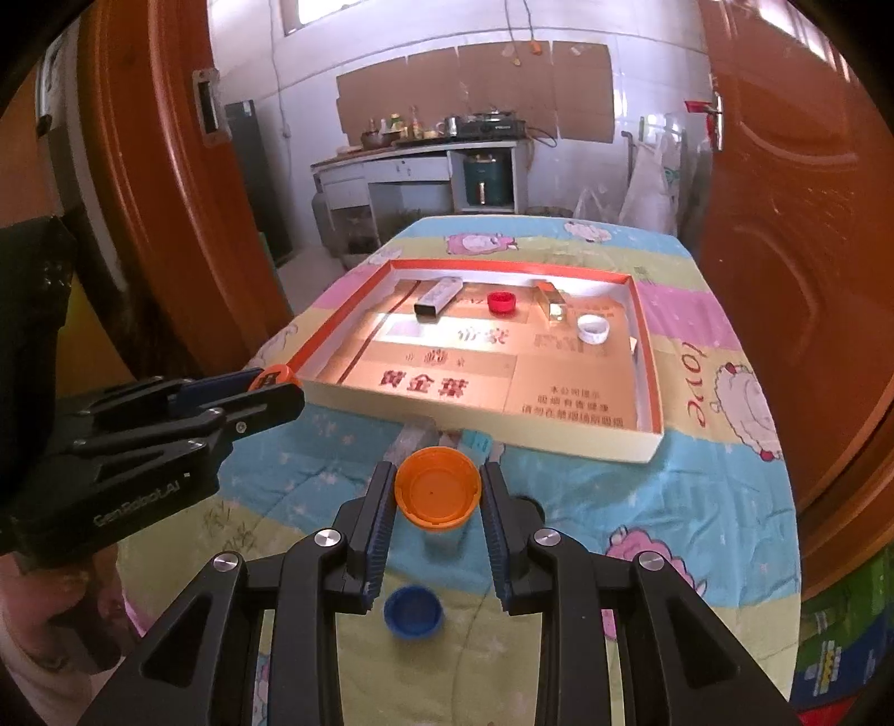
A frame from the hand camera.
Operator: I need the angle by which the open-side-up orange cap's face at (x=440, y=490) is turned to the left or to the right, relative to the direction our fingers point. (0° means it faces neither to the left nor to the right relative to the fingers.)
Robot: 3° left
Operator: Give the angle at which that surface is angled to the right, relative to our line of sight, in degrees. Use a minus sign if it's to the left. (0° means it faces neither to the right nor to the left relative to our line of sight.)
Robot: -3
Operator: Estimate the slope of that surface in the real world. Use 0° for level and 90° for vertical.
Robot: 26°
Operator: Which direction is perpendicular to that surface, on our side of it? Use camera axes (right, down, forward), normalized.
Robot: [-0.03, -0.42, -0.91]
